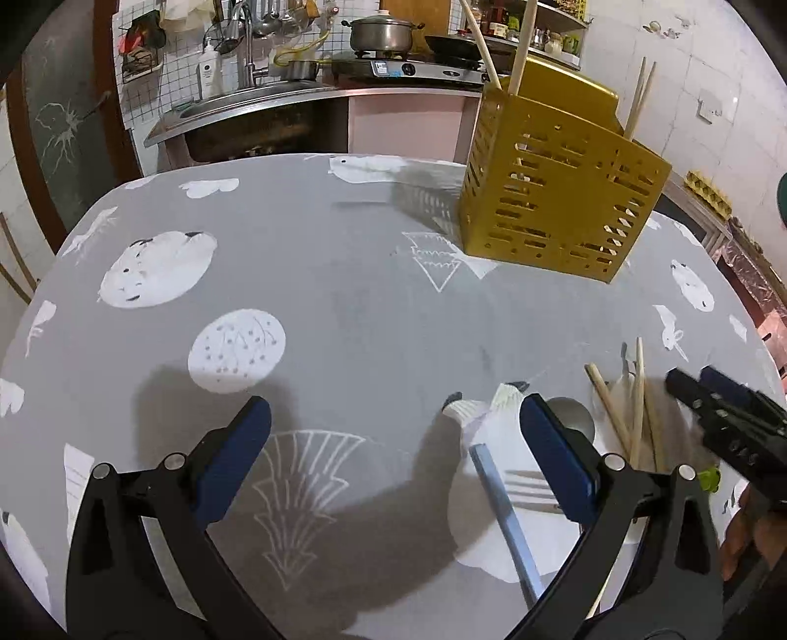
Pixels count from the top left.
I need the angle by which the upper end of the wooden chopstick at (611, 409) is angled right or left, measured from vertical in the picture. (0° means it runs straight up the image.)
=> Left by 25 degrees.
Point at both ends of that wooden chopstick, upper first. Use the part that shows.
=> (588, 363) and (631, 456)
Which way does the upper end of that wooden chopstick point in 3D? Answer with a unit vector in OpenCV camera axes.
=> (-0.22, -0.77, 0.59)
